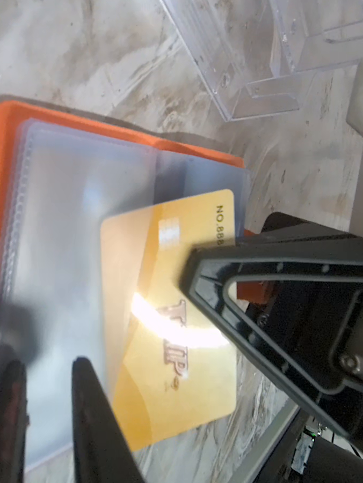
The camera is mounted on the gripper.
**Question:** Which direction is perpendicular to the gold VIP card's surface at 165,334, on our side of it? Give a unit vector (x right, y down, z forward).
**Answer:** x=0.59, y=0.27, z=-0.76

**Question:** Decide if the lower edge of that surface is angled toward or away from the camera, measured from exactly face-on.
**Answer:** away

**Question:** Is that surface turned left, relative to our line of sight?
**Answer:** no

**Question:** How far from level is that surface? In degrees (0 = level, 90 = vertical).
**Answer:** 25°

